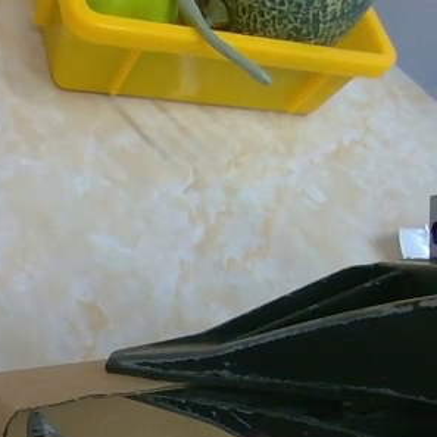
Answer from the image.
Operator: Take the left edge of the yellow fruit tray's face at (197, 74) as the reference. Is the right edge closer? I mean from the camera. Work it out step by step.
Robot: Normal (right, down, forward): [0.19, 0.93, -0.32]
Result: No
